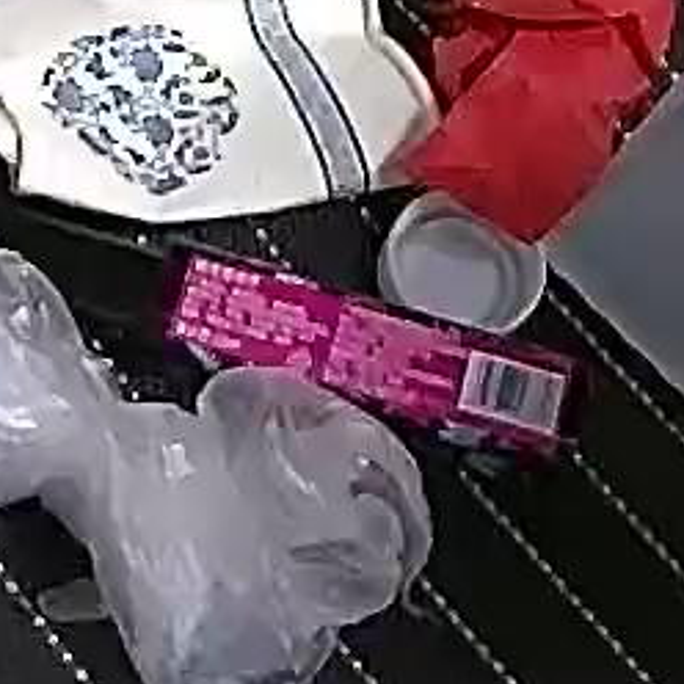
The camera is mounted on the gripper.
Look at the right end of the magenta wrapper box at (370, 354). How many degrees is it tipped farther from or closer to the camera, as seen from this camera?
Farther from the camera by 5 degrees.

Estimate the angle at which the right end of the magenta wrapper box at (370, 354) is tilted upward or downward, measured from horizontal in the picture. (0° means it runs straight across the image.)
Downward by 19 degrees.

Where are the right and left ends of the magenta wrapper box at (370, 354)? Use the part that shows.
(571, 419) and (171, 285)

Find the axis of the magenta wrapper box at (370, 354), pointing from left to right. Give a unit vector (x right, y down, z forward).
[0.94, 0.33, 0.07]

